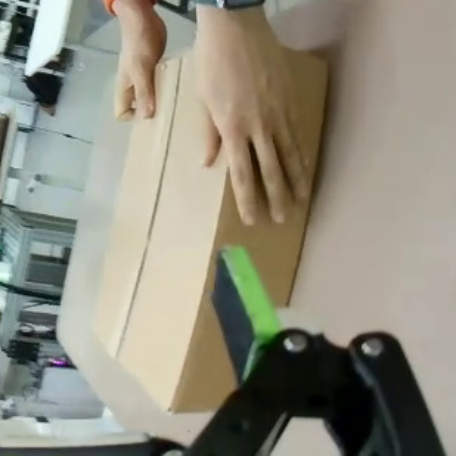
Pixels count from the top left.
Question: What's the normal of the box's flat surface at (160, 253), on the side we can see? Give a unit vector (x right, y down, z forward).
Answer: x=-0.82, y=-0.15, z=-0.55

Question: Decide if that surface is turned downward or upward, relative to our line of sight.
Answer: up

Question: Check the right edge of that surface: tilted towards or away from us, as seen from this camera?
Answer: towards

